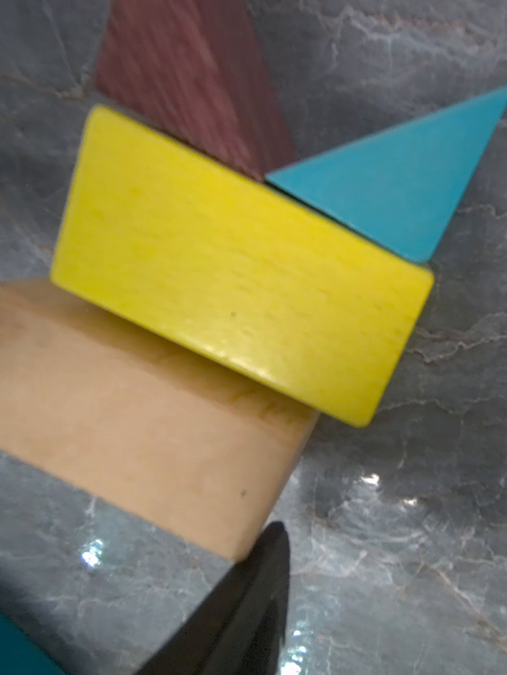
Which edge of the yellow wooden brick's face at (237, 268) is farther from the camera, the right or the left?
The left edge
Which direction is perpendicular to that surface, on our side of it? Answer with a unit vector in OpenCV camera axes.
x=-0.37, y=0.22, z=-0.90
